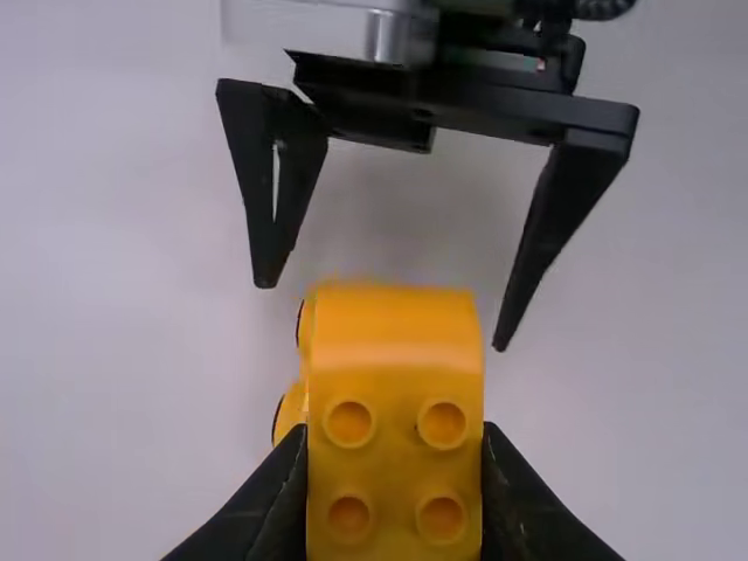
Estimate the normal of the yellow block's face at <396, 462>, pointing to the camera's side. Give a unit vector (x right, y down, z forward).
(-0.02, -0.12, -0.99)
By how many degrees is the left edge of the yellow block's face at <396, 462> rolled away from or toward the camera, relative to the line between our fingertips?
0 degrees
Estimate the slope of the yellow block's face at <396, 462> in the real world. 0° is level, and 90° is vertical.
16 degrees
